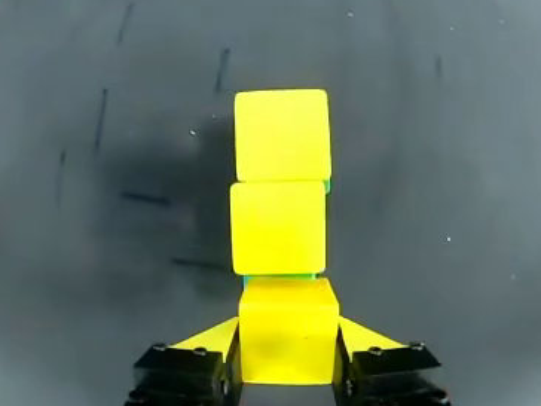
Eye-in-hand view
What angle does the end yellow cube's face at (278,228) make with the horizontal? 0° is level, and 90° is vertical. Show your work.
Normal (right, down, forward): (-0.07, 0.04, -1.00)
Up: (-0.05, 0.04, -1.00)
Result: 1°
